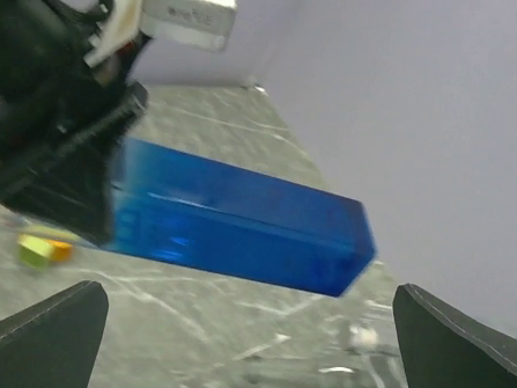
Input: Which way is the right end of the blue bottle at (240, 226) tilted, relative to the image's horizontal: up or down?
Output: down
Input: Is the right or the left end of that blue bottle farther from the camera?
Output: the right end
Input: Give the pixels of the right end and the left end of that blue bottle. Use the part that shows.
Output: (372, 260) and (105, 191)
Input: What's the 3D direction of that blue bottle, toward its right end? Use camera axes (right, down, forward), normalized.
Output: [0.92, 0.26, 0.28]
